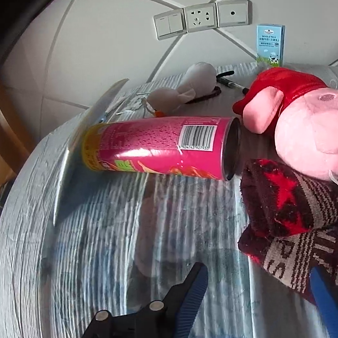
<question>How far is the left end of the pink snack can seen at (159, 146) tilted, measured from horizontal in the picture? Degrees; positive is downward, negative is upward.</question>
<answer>-1</answer>
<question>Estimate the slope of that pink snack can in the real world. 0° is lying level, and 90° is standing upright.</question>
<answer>0 degrees</answer>
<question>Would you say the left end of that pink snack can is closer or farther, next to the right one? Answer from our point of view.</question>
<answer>Farther</answer>
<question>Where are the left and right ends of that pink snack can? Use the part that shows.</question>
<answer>(81, 148) and (238, 151)</answer>
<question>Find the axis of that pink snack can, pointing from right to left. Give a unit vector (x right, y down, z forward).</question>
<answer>x=-0.86, y=-0.09, z=0.51</answer>
